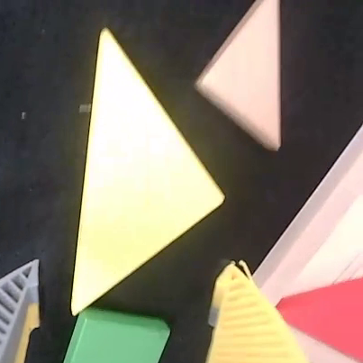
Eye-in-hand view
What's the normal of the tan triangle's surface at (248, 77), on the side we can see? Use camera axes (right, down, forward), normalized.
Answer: x=0.31, y=0.26, z=-0.91
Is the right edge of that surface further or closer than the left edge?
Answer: Further
